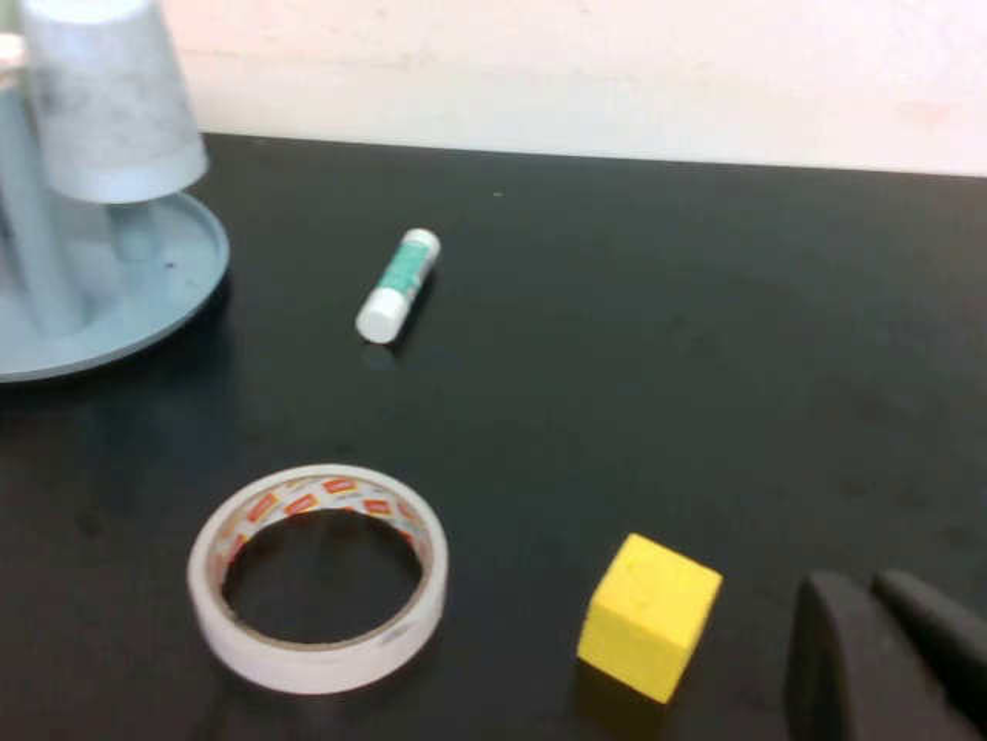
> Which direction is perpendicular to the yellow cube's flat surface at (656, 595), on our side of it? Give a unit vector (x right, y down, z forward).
x=0.12, y=-0.75, z=-0.65
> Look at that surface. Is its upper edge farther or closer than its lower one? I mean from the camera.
farther
